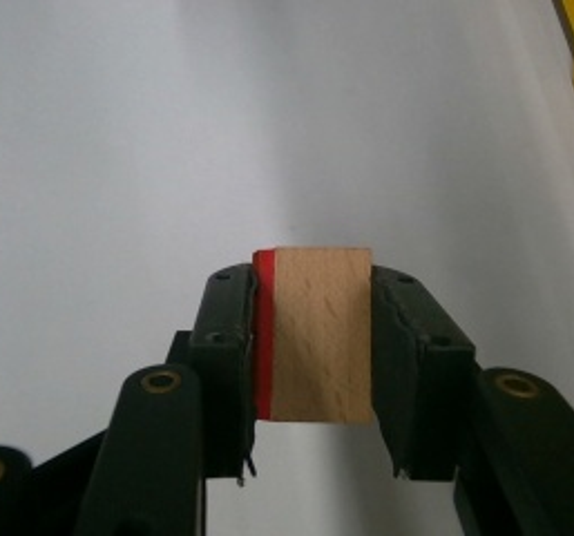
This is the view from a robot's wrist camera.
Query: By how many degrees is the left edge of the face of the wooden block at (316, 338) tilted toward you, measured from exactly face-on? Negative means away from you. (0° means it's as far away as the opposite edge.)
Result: 4
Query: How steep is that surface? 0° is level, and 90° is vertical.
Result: 5°
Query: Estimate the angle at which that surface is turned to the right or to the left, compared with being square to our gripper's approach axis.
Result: Left by 3°
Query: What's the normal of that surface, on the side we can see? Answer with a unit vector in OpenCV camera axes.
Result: x=0.02, y=-0.12, z=-0.99
